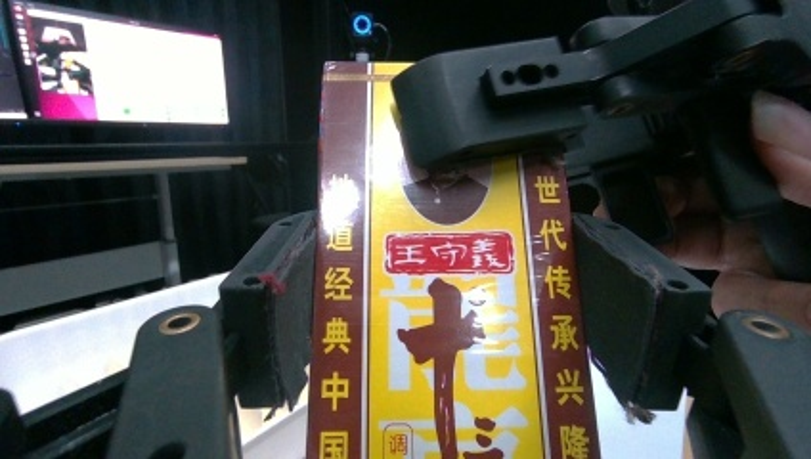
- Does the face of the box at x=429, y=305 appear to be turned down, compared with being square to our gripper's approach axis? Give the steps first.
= Normal (right, down, forward): x=0.02, y=-0.28, z=-0.96
Fingers: x=0.00, y=-0.30, z=0.95
Result: no
